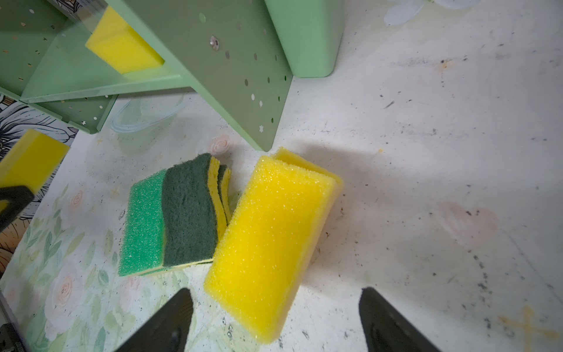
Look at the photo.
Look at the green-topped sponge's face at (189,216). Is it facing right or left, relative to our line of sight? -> left
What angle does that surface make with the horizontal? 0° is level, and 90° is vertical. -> 3°
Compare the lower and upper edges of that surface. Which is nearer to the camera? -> lower
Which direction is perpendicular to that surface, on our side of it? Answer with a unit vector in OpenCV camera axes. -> [-0.34, -0.34, -0.88]
